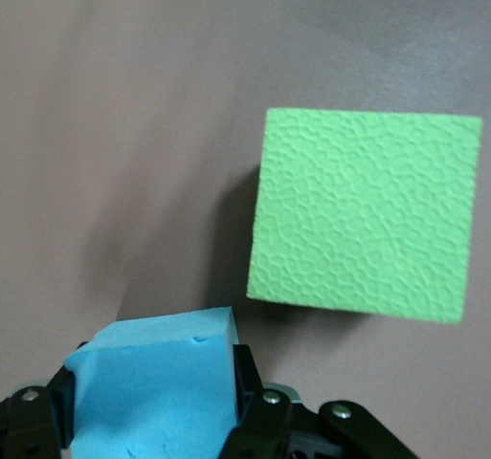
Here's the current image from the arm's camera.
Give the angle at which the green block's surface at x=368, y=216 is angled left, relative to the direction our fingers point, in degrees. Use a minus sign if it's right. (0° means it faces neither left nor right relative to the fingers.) 10
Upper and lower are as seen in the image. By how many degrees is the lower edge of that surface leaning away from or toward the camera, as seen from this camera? Toward the camera by 6 degrees.
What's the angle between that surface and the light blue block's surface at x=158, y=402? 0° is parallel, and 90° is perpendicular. 2 degrees.
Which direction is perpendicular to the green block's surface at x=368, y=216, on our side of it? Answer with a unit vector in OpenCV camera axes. (-0.02, -0.08, -1.00)
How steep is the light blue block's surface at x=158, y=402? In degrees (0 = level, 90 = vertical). 1 degree.
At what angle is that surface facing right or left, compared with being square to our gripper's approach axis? Left by 9 degrees.
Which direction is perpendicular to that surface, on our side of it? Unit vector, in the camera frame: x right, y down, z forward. (-0.01, -0.05, -1.00)
